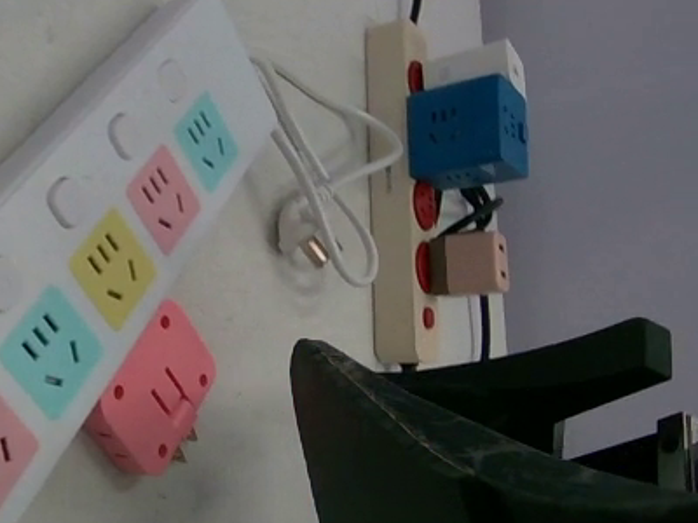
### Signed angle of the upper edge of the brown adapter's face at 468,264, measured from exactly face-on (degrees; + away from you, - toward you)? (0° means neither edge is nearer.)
6

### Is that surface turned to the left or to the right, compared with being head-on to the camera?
To the left.

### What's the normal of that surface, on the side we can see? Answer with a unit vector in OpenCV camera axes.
x=-0.45, y=-0.10, z=-0.89

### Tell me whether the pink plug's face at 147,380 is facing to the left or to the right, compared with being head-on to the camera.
To the right.

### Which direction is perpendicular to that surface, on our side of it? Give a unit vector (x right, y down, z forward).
x=0.89, y=-0.08, z=-0.44

